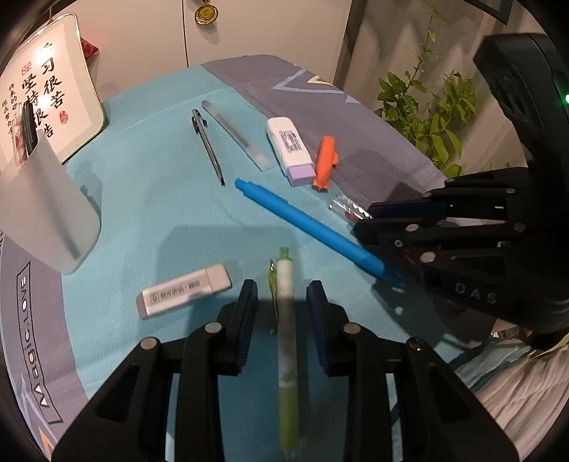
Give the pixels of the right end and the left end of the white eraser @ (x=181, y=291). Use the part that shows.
(x=227, y=273) and (x=136, y=308)
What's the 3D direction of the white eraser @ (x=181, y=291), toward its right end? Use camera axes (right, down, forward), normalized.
x=0.89, y=-0.34, z=0.31
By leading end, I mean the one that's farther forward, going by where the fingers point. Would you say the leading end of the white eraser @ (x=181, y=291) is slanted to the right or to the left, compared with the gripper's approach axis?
To the right.
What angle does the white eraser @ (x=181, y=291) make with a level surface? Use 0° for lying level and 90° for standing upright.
1 degree.
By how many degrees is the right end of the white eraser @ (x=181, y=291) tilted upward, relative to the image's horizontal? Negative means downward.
21
